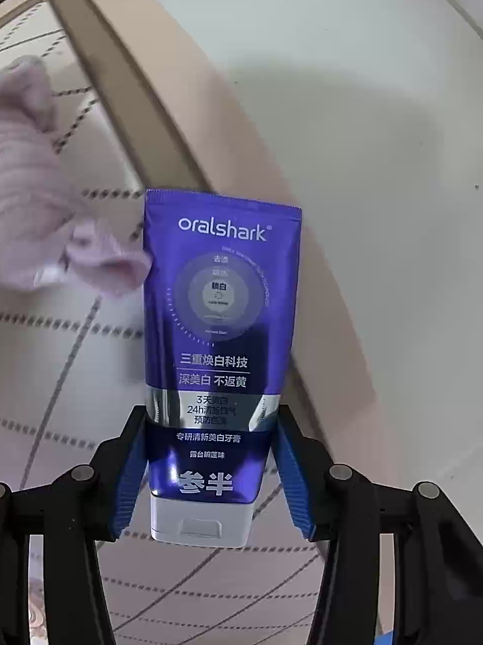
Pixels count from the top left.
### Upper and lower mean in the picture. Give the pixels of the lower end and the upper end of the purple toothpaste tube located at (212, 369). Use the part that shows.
(198, 546) and (225, 191)

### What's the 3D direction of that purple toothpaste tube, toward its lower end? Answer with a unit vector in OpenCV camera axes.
(-0.08, 0.99, 0.09)

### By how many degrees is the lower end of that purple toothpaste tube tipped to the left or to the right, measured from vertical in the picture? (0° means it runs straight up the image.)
To the left by 4 deg.

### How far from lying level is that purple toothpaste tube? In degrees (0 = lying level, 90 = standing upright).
3 deg.

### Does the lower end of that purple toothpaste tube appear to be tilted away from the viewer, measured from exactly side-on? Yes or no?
Yes.

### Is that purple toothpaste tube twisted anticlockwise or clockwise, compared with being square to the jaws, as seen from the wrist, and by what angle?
Clockwise by 4 deg.

